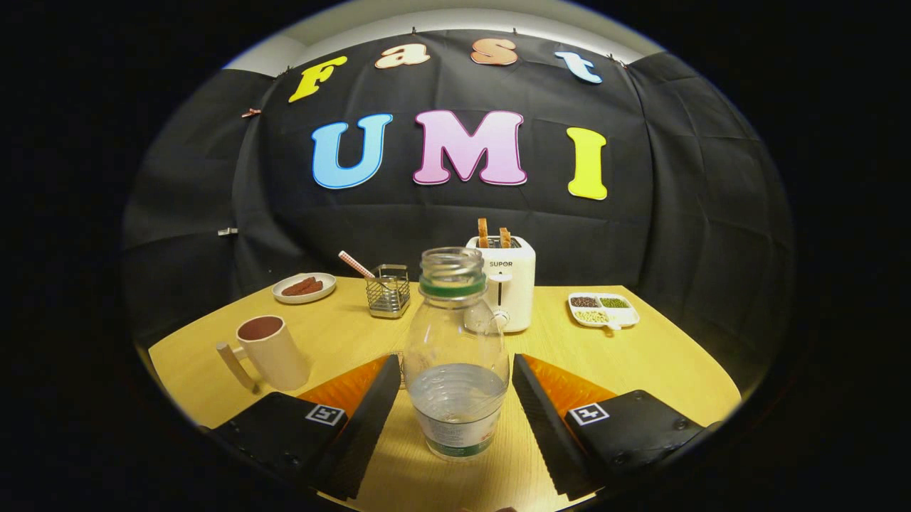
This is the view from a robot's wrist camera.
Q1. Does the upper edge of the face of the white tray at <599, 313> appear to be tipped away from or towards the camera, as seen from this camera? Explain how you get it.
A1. Normal (right, down, forward): x=-0.05, y=-0.97, z=-0.23
Result: Away

